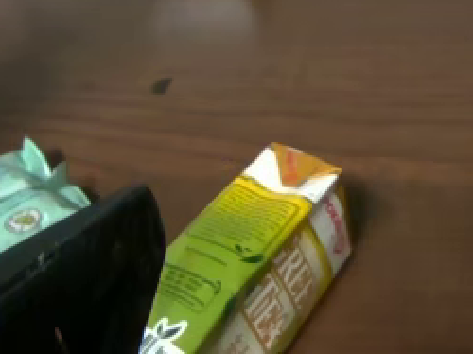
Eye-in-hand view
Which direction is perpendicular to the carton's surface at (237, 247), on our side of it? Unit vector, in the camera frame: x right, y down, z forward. x=-0.14, y=-0.71, z=-0.69
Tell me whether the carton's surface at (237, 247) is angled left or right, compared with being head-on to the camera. left
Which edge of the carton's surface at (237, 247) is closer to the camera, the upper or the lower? lower
